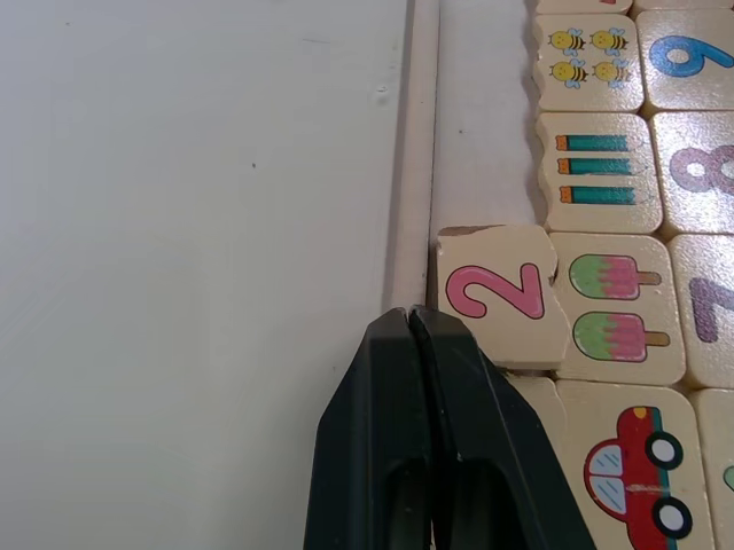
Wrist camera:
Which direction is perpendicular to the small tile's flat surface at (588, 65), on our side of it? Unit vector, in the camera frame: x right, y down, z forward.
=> (-0.13, -0.36, -0.93)
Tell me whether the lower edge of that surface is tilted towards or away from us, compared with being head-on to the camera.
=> towards us
